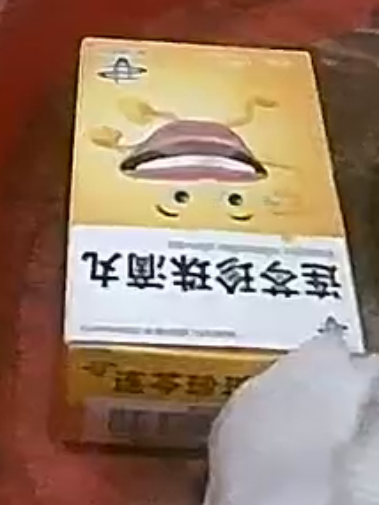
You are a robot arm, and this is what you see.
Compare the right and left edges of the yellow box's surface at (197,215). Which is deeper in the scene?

the right edge

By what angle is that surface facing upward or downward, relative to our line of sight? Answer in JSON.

{"direction": "up", "degrees": 45}

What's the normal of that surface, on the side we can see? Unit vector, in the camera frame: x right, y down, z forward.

(0.11, -0.68, -0.72)

